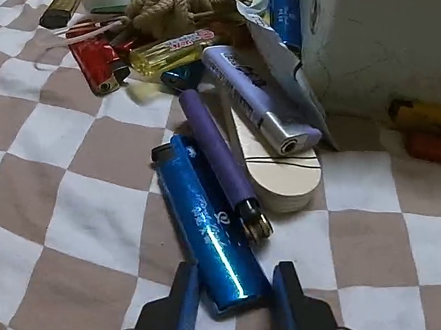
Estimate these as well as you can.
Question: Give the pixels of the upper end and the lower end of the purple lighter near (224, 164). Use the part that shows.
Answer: (184, 89) and (264, 239)

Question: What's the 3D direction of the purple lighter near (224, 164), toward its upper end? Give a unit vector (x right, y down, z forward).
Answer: (-0.39, -0.75, 0.54)

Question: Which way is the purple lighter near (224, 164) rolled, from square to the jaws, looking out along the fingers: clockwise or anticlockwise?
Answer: anticlockwise

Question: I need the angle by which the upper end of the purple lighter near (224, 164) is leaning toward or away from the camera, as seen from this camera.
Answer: away from the camera by 35°

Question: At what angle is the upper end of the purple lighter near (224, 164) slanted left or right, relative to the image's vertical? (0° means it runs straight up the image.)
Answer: left by 28°

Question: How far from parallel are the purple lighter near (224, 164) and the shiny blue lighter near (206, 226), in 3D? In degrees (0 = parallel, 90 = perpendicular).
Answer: 1°

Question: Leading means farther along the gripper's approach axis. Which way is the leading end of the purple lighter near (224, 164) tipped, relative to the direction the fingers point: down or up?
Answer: up

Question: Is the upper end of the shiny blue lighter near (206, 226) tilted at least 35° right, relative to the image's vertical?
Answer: no

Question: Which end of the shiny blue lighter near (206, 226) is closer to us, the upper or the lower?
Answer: the lower end

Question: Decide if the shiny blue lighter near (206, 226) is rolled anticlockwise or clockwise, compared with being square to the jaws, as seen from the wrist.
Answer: anticlockwise

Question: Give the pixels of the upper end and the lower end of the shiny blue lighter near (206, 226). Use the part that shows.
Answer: (167, 137) and (247, 313)

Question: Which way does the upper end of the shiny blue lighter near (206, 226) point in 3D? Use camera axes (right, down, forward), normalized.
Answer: (-0.39, -0.74, 0.55)

